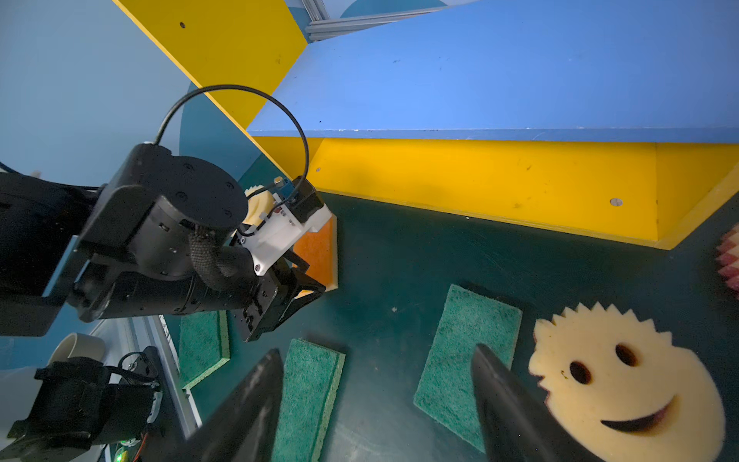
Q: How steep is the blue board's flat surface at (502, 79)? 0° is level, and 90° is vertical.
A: 2°
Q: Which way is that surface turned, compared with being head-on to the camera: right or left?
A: left
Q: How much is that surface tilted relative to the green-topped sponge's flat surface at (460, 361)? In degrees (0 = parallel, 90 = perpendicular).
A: 1°
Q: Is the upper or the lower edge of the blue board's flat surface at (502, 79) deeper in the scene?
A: the upper edge
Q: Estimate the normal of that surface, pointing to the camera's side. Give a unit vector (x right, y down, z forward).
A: [-0.40, -0.46, -0.79]
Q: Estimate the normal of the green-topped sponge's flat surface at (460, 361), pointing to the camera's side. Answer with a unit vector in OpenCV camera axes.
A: [-0.42, -0.47, -0.78]
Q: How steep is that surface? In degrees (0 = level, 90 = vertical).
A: 3°
